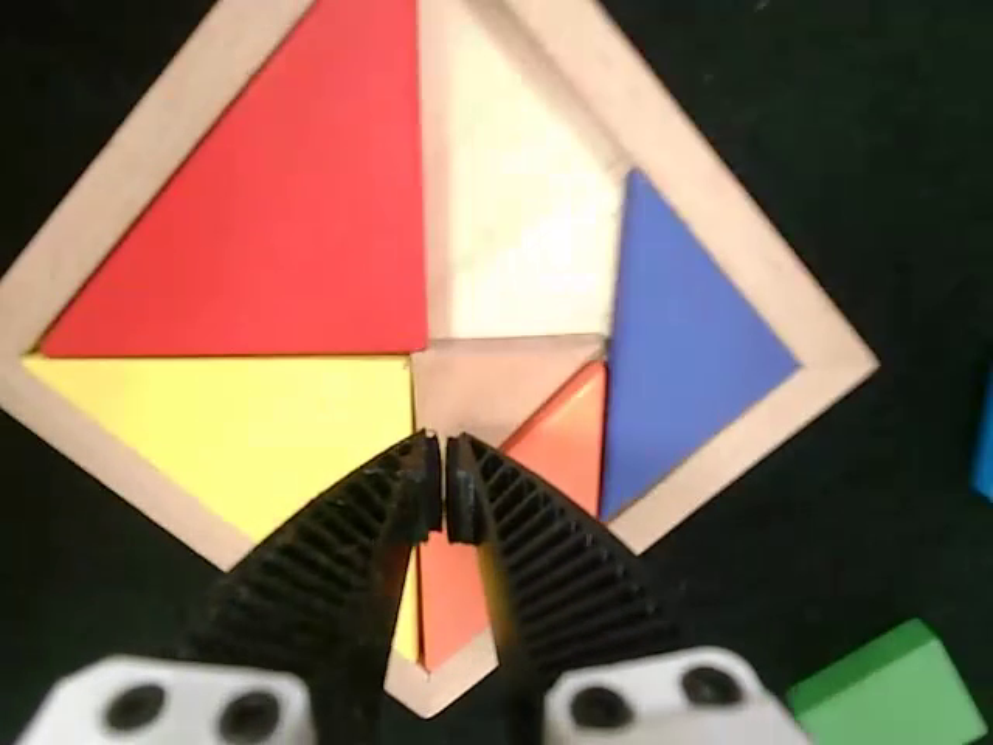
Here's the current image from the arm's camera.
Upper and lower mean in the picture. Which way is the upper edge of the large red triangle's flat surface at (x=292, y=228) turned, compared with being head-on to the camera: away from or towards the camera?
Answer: towards
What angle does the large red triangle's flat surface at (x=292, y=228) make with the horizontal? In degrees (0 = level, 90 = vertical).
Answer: 2 degrees
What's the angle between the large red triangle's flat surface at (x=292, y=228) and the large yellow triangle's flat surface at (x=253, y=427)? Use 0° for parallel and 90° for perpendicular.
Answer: 1 degree
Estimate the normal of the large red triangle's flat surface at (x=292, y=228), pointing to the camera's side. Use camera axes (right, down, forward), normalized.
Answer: [0.07, 0.34, -0.94]
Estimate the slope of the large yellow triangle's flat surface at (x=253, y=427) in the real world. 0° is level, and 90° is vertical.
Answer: 1 degree
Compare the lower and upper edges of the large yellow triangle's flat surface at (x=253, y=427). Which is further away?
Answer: lower
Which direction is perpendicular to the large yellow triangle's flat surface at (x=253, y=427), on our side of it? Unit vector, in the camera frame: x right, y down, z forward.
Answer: [0.08, 0.33, -0.94]
